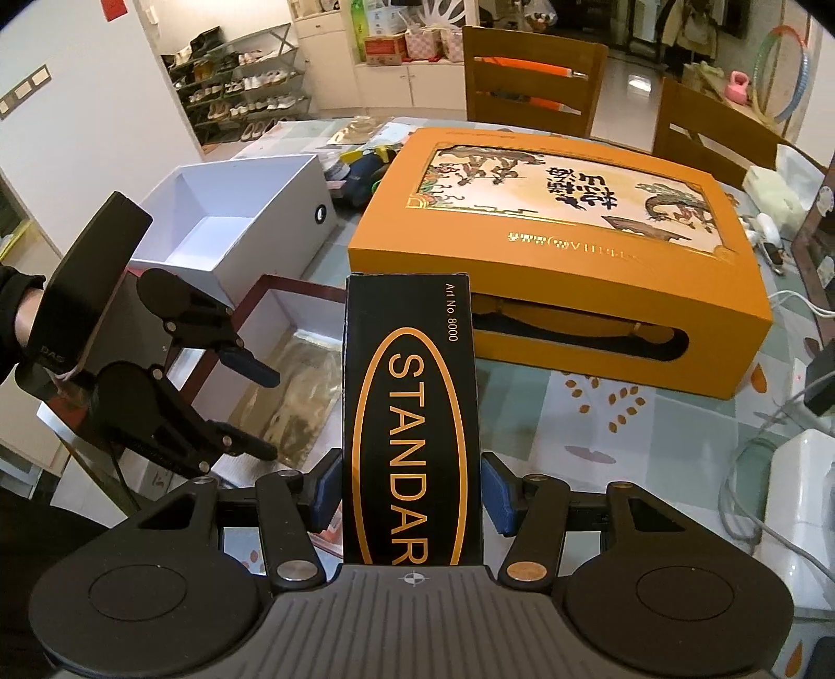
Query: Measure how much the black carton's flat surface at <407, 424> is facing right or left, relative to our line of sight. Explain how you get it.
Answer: Normal (right, down, forward): x=-0.01, y=-0.38, z=-0.93
Result: left by 2 degrees
